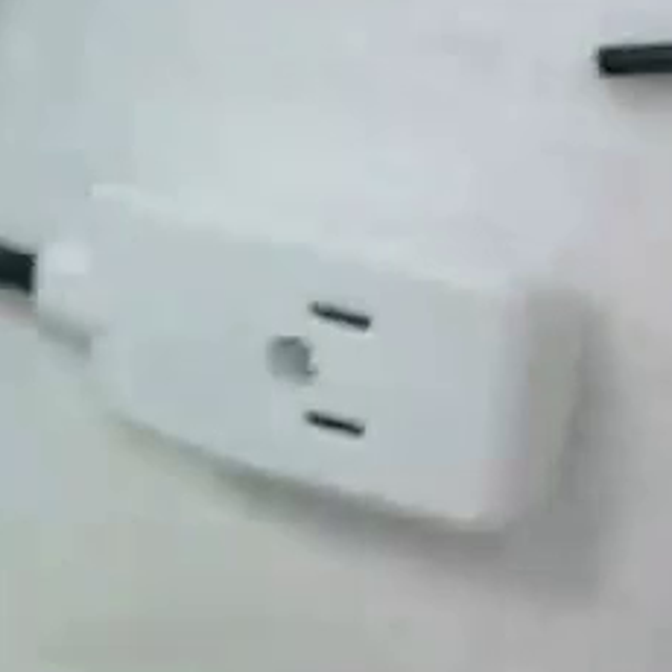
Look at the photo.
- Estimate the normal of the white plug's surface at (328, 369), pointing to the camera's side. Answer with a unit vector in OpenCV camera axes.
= (-0.39, 0.20, -0.90)
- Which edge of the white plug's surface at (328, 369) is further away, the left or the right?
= The left edge
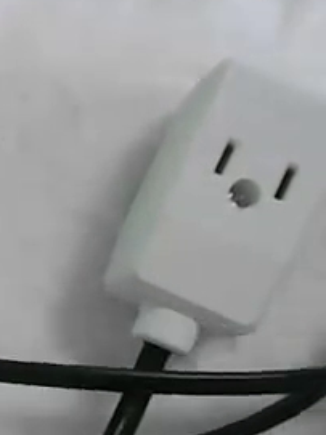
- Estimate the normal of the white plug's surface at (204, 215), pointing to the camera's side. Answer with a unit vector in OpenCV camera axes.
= (0.30, -0.12, -0.95)
